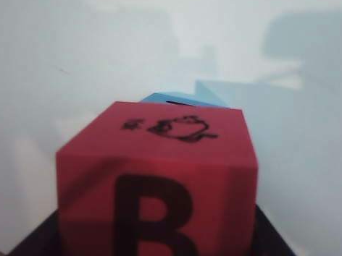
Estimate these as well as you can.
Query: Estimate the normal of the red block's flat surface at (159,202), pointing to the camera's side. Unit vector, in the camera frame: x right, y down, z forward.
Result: [-0.10, 0.29, -0.95]
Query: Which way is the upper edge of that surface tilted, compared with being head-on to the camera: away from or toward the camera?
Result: toward the camera
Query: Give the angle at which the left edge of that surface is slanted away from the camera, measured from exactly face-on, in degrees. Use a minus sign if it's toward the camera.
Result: 8
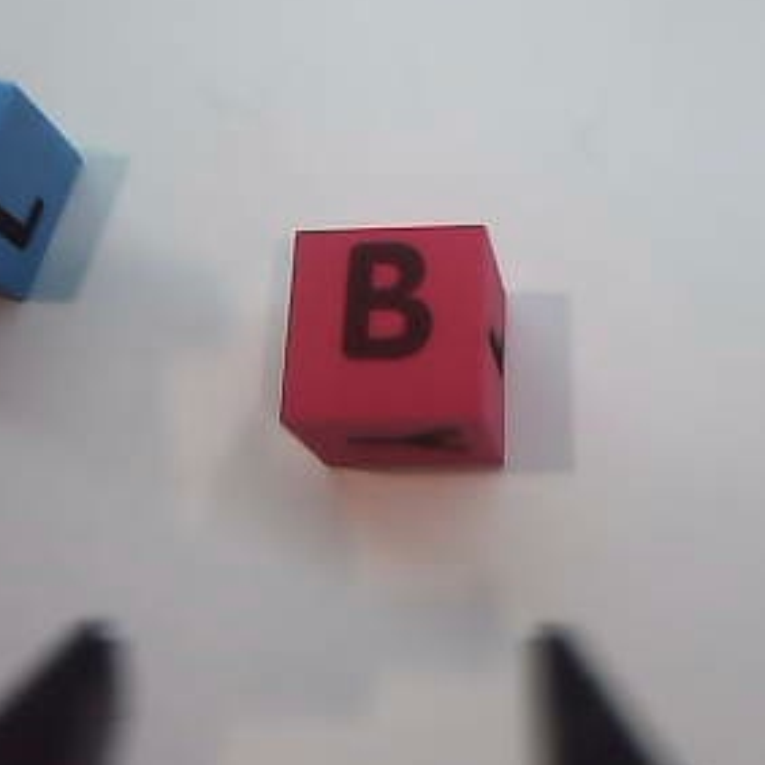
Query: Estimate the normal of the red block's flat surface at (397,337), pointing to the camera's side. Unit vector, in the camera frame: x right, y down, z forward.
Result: [-0.21, -0.31, -0.93]
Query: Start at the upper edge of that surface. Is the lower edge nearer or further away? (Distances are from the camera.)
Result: nearer
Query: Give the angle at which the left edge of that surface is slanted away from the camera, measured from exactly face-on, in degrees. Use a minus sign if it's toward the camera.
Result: 12
